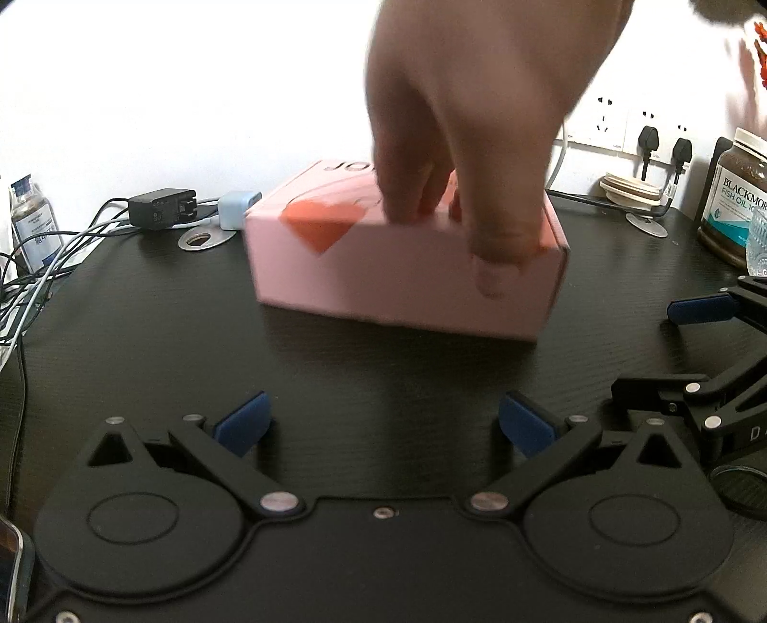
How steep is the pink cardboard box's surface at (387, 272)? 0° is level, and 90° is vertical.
88°
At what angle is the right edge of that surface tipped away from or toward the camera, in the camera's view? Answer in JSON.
{"direction": "toward", "degrees": 14}
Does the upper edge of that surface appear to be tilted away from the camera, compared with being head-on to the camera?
no
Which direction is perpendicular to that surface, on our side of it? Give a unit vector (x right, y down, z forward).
(-0.21, 0.59, -0.78)
